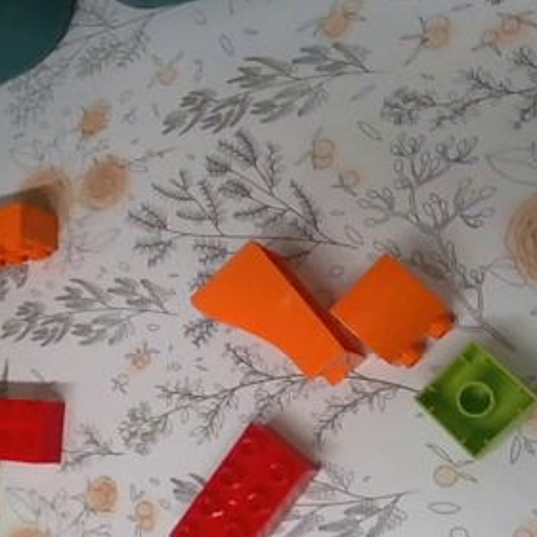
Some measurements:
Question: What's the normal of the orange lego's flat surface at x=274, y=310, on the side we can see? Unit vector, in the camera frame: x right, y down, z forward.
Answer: [-0.39, -0.19, -0.90]

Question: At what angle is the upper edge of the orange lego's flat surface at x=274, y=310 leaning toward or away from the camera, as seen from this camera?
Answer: 9° away from the camera

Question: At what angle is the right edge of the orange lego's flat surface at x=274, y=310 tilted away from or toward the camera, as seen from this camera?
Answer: 23° toward the camera

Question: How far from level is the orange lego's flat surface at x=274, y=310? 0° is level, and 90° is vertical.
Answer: 1°

